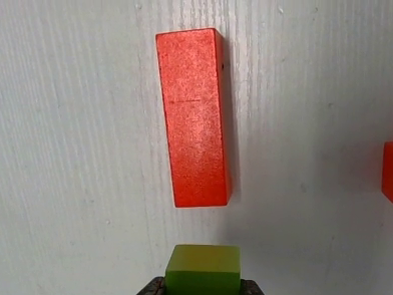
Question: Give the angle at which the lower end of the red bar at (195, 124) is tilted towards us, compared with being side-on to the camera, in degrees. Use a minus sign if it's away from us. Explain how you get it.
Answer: Ends: lower (204, 207); upper (186, 30)
Axis, upper to lower (right, down, forward): [0.10, 0.99, 0.11]
Result: -4

